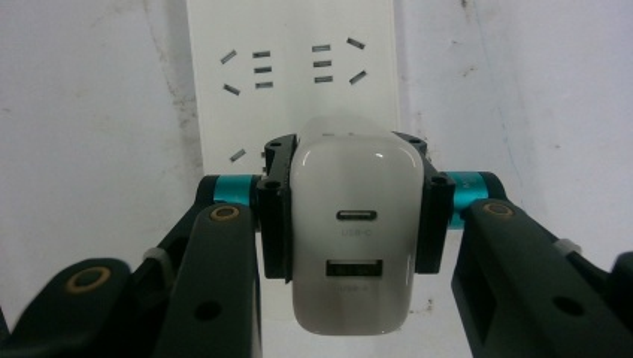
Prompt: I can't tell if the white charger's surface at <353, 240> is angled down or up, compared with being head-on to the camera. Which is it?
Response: Down.

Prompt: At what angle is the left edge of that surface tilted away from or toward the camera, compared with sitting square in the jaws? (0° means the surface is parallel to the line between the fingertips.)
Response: Away from the camera by 2°.

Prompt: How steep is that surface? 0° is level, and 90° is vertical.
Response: 9°.

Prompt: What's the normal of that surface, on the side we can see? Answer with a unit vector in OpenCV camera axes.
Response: [-0.03, 0.24, -0.97]

